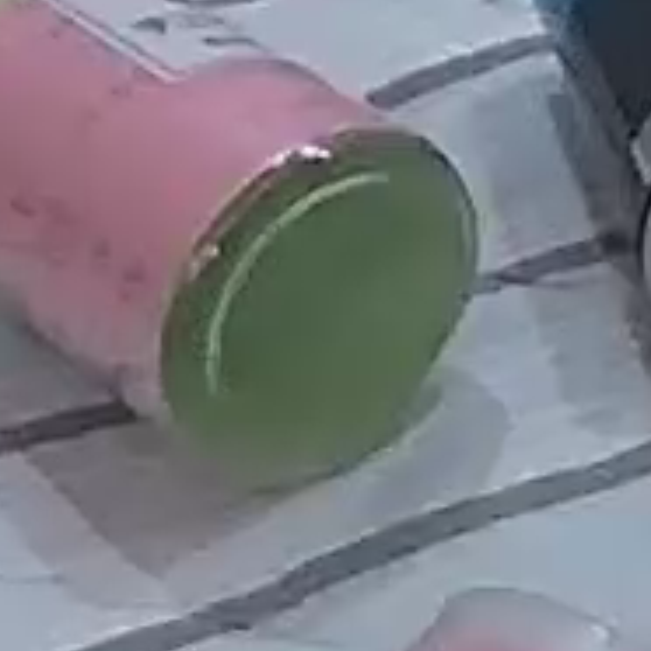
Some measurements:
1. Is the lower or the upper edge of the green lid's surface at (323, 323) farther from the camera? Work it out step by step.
Normal (right, down, forward): (0.59, 0.40, -0.70)
Result: Lower.
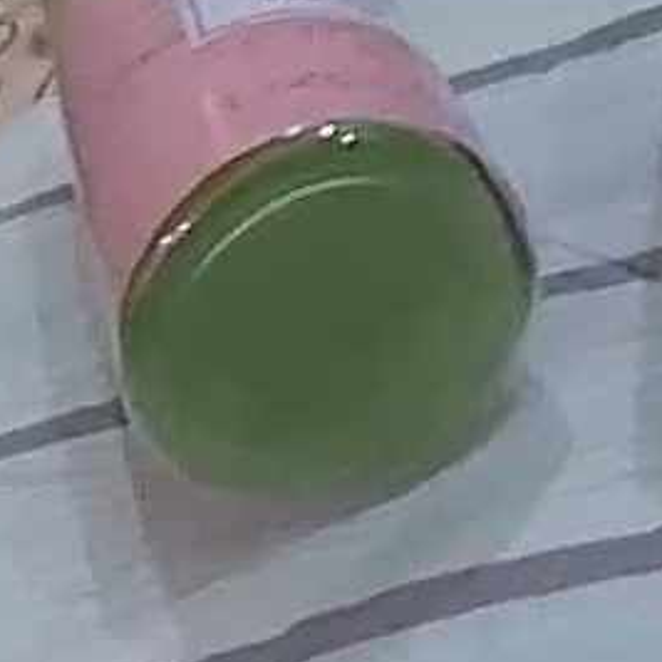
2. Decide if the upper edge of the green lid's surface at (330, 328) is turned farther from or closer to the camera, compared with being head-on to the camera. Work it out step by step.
Normal (right, down, forward): (0.25, 0.54, -0.80)
Result: Closer.
